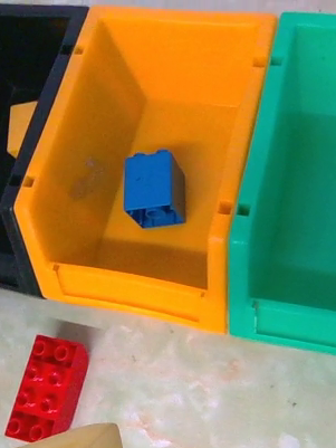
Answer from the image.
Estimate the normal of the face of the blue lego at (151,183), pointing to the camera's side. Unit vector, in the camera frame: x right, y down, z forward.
x=-0.33, y=-0.38, z=-0.87
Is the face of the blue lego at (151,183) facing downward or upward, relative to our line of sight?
Upward.
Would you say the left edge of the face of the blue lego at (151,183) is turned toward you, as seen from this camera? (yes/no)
No.
